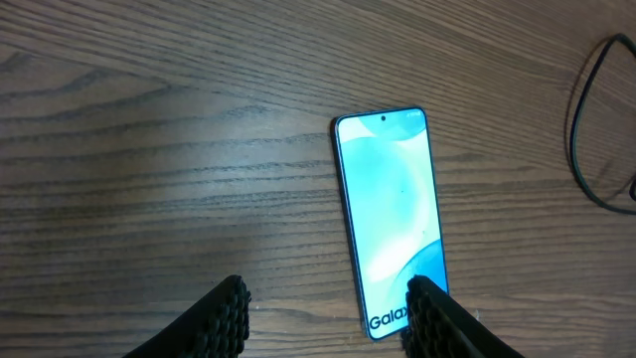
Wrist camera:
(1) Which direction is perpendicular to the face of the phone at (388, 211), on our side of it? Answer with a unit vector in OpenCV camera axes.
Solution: (0.35, 0.03, -0.94)
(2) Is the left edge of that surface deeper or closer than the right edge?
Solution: Closer
